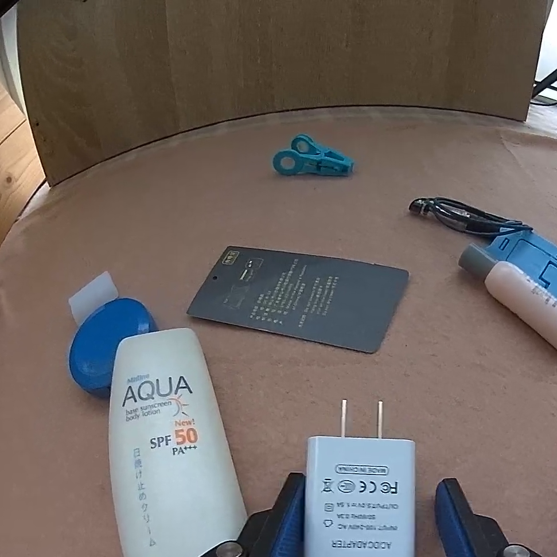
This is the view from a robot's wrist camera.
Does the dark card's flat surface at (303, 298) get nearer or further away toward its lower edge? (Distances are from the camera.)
nearer
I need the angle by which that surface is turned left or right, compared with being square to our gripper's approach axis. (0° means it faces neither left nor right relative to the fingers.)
right by 5°
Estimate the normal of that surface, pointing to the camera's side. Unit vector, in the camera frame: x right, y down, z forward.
(-0.14, -0.67, -0.73)
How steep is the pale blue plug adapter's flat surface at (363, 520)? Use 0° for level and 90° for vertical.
5°
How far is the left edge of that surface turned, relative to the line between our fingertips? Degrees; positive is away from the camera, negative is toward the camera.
-1
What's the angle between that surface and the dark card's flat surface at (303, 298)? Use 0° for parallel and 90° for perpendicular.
5°
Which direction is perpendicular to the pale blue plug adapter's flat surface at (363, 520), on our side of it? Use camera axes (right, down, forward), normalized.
(-0.20, -0.61, -0.76)
